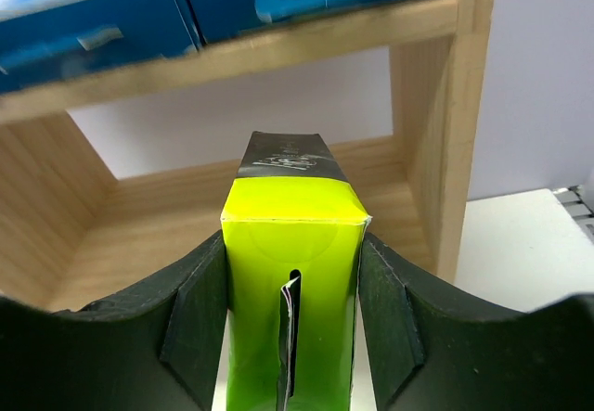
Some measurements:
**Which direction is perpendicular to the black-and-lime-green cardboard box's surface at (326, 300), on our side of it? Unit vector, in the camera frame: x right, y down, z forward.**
(0.02, 0.26, -0.97)

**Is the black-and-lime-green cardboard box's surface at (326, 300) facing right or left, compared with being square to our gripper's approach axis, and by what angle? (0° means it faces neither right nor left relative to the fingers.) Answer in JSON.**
{"direction": "right", "degrees": 1}

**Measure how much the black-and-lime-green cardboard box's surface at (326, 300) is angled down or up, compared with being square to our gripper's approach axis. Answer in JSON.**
{"direction": "up", "degrees": 38}

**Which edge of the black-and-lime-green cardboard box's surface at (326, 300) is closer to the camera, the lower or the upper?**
upper

